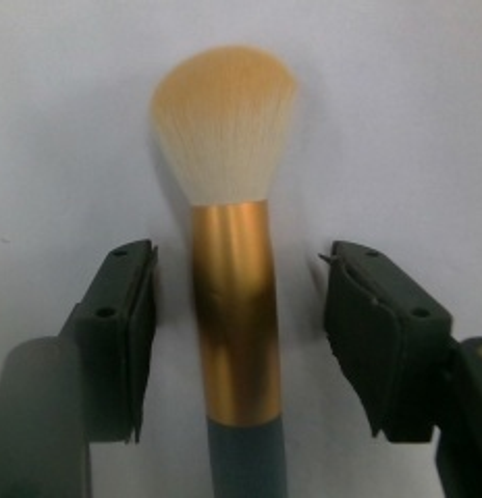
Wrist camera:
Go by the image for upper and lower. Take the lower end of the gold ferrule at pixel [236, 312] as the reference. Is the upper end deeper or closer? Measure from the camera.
closer

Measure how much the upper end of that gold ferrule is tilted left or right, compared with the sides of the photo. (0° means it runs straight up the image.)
4 degrees left

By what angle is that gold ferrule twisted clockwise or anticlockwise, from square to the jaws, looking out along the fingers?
5 degrees anticlockwise

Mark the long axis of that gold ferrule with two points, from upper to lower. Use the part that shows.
[227, 205] and [245, 426]

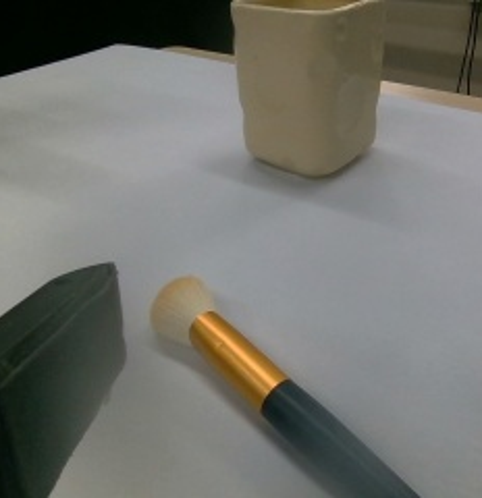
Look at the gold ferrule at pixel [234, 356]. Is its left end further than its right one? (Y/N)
Y

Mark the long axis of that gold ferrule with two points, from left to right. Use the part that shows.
[195, 318] and [273, 394]

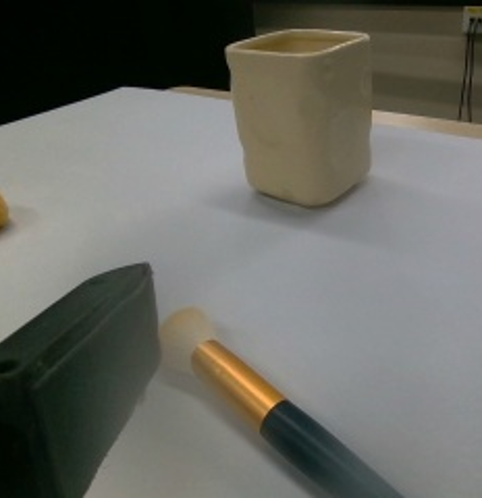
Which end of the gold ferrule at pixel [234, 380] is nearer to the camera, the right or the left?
right

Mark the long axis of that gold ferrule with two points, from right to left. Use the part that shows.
[271, 412] and [197, 348]

